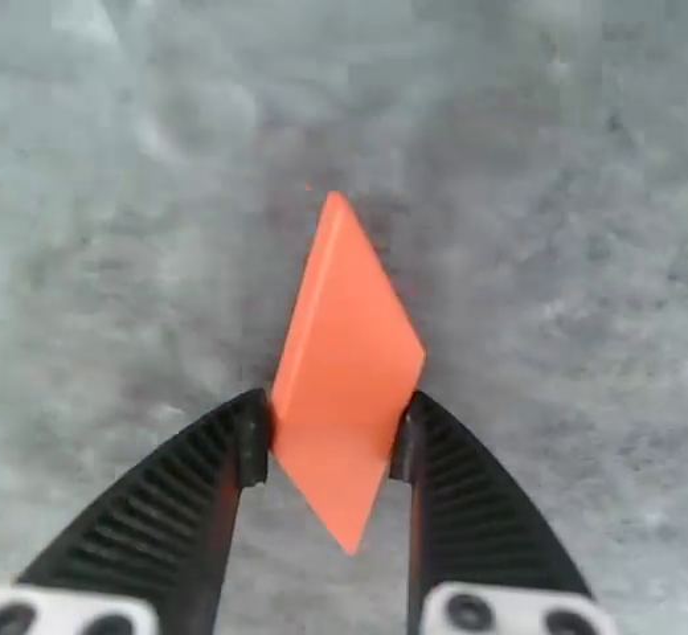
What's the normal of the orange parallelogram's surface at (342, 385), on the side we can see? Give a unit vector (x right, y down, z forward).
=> (0.20, 0.34, -0.92)
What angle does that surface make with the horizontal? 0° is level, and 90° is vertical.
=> 10°.
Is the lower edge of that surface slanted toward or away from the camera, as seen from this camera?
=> Away.
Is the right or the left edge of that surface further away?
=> Right.
